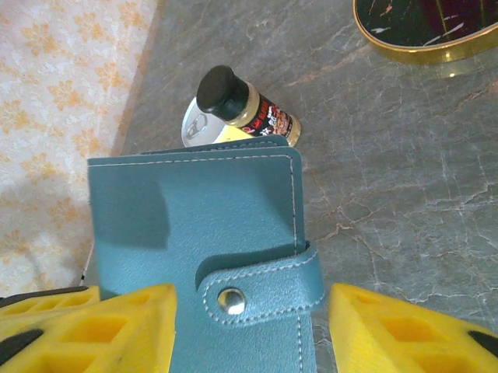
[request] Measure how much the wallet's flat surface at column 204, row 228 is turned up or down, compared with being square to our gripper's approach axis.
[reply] 25° up
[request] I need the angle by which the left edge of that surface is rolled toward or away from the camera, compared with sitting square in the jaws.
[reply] 1° away from the camera
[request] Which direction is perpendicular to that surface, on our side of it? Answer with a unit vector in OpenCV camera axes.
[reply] [-0.03, 0.02, -1.00]
